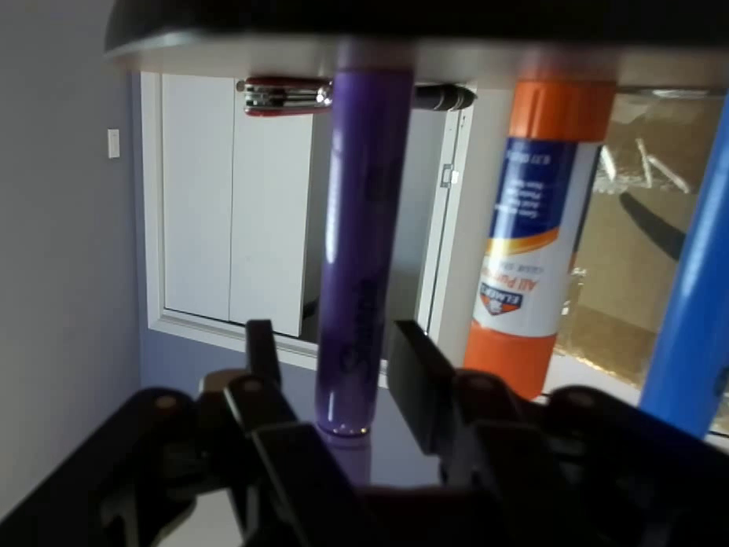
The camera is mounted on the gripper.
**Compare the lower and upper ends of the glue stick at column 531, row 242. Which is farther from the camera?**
lower

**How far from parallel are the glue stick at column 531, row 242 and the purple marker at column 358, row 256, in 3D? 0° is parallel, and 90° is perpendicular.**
5°

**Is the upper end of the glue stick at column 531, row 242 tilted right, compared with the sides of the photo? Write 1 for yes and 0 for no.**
1

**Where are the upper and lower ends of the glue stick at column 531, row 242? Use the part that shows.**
column 566, row 81 and column 499, row 391

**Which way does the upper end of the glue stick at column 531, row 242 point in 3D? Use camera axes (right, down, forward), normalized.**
[0.11, -0.95, -0.30]

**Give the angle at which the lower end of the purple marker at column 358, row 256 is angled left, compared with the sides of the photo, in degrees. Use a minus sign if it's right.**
5

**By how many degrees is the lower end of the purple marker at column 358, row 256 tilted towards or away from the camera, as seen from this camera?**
away by 23°

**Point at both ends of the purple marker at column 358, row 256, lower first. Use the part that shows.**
column 343, row 435 and column 373, row 70

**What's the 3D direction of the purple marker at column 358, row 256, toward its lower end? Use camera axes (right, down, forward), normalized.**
[-0.08, 0.92, 0.38]

